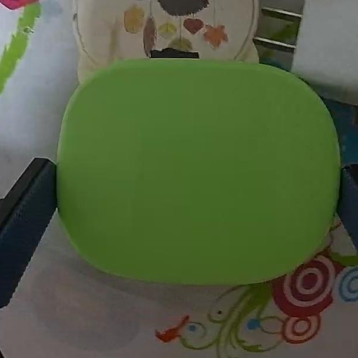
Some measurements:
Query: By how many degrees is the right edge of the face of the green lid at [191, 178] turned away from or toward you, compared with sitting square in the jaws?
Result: Toward me by 2 degrees
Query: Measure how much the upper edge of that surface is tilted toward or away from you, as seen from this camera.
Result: Toward me by 3 degrees
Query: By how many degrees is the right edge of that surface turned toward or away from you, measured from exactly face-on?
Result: Toward me by 2 degrees
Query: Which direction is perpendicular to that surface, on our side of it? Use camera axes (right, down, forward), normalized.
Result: (-0.06, 0.05, -1.00)
